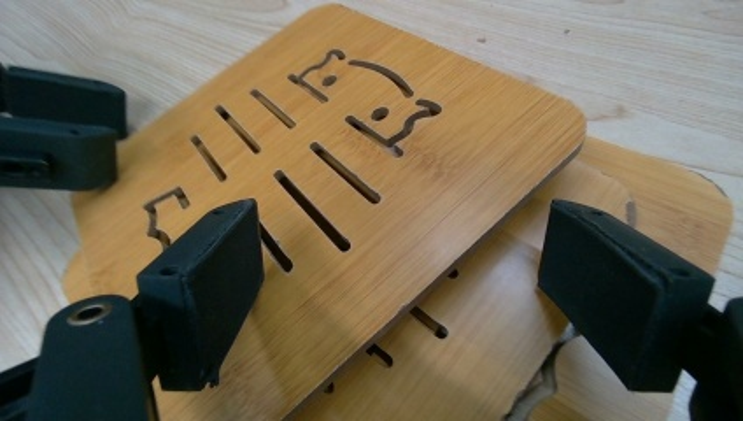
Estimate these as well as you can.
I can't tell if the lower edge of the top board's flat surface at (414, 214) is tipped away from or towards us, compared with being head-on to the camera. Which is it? Towards us.
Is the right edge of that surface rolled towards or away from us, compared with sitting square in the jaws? Towards us.
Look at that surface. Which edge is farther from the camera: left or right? The left edge.
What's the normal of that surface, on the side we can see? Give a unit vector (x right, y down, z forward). (-0.25, -0.54, -0.80)
